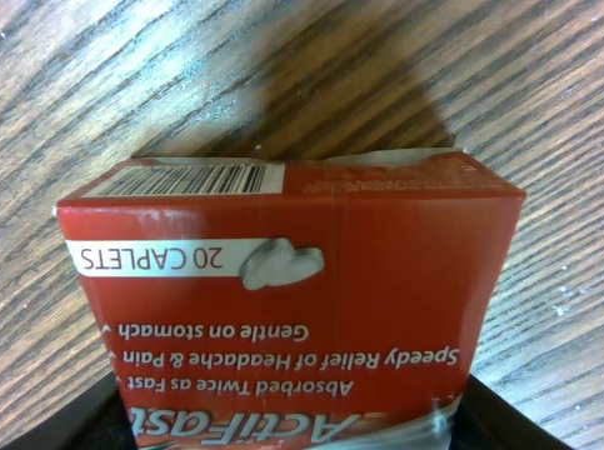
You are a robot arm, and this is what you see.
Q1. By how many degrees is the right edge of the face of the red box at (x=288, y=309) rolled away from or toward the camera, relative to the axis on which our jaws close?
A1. toward the camera by 2°

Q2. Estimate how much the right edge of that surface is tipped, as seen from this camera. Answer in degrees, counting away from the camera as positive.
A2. -2

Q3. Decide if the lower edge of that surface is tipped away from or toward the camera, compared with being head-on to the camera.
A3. away from the camera

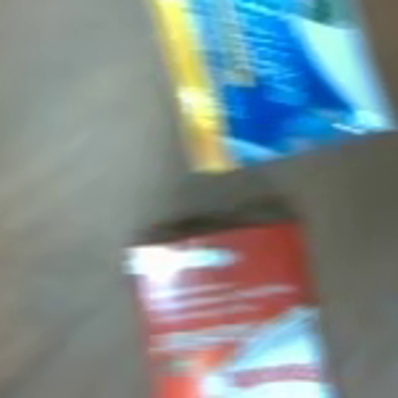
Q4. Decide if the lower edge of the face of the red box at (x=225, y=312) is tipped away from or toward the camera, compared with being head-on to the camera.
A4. away from the camera

